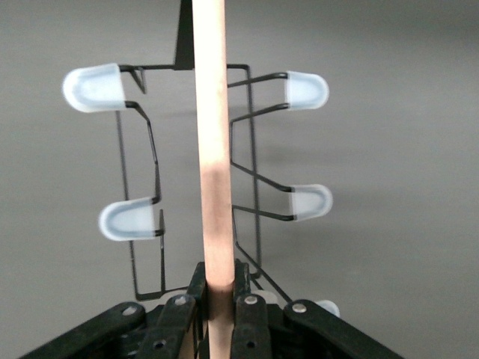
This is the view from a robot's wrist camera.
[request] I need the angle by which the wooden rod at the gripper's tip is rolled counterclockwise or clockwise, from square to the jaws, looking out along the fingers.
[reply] counterclockwise by 1 degree
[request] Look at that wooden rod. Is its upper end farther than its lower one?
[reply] no
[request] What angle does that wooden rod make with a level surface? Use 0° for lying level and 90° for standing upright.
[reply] 2 degrees
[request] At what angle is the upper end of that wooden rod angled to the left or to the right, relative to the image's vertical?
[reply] to the left by 3 degrees
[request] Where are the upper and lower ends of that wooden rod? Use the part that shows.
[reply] (205, 0) and (224, 358)
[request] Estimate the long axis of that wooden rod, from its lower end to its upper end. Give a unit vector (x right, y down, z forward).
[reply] x=-0.04, y=-0.98, z=-0.19
